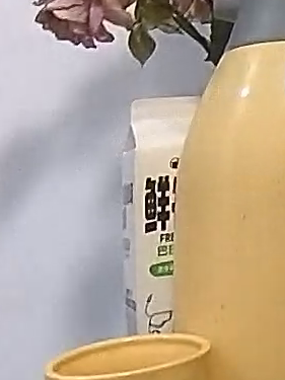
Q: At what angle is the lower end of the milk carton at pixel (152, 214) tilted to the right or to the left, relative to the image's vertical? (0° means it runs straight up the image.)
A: to the left by 3 degrees
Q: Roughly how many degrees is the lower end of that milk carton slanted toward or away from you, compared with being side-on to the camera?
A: toward me by 1 degree
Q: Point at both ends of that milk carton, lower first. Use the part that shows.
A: (150, 332) and (161, 97)
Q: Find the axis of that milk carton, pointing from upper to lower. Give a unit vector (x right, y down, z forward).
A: (0.01, 1.00, -0.04)
